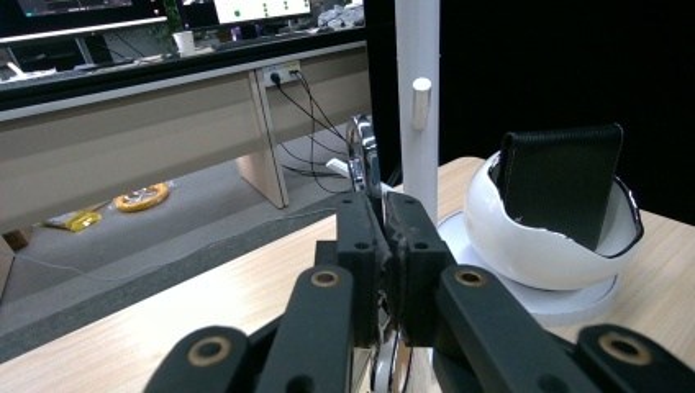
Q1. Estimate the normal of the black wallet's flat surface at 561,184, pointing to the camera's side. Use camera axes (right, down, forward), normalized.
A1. (0.15, 0.36, -0.92)

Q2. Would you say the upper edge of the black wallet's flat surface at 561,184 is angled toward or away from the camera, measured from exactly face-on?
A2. Toward

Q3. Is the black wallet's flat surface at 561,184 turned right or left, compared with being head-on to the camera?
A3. Right

